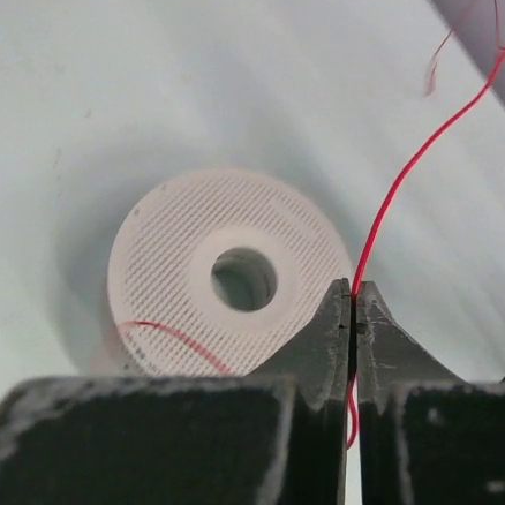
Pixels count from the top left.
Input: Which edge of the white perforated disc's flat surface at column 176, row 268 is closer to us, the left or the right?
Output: Left
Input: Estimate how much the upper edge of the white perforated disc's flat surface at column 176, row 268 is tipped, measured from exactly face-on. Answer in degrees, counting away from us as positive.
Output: 19
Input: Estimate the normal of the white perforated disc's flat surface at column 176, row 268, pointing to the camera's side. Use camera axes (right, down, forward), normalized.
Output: [0.32, -0.35, -0.88]
